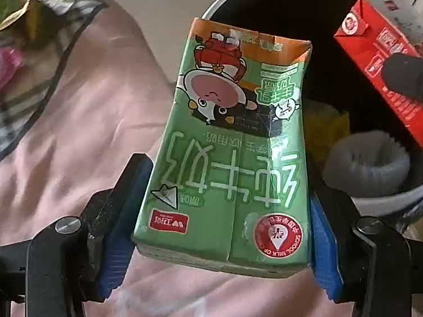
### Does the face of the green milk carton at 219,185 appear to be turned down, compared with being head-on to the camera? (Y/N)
N

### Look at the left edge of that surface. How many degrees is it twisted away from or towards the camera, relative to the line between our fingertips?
6° towards the camera.

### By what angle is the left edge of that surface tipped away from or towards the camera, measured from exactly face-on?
7° towards the camera.

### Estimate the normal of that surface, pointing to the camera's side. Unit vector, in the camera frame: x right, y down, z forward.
x=0.10, y=-0.43, z=-0.90

